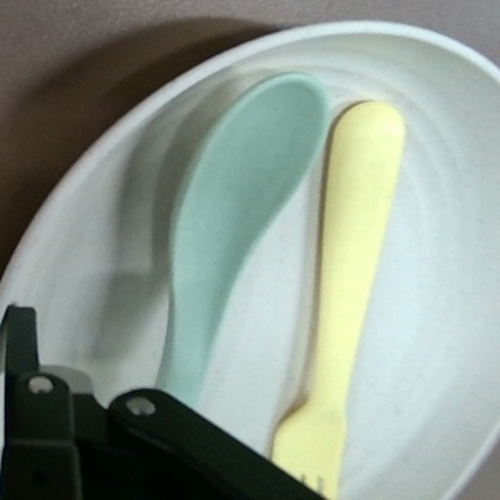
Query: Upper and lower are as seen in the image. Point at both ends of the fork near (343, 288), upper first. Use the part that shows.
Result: (374, 101) and (310, 490)
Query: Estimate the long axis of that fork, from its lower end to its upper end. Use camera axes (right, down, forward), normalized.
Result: x=0.12, y=-0.89, z=-0.44
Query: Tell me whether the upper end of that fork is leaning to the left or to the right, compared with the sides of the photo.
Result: to the right
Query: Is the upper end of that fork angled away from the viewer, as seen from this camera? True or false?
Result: false
